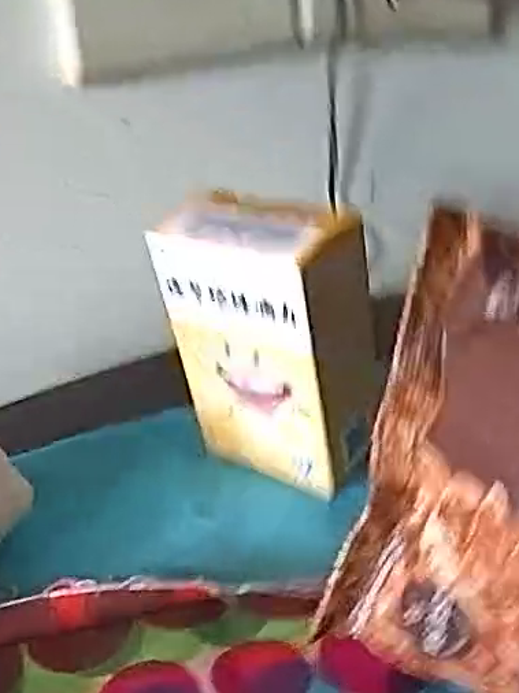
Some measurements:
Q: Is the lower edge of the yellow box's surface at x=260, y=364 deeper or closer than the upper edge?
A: deeper
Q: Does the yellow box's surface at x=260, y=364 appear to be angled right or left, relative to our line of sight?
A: left
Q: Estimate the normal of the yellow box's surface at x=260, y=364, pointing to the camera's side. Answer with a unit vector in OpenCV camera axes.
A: [-0.54, 0.48, -0.70]
